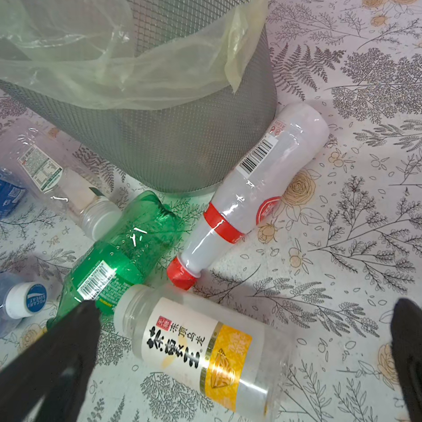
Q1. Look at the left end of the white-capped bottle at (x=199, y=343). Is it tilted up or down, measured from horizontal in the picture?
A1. up

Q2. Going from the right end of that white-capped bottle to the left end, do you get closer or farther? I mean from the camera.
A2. farther

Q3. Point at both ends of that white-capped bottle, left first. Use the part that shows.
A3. (x=117, y=303) and (x=284, y=385)

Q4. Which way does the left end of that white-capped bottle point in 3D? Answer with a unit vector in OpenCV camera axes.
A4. (-0.86, -0.24, 0.44)

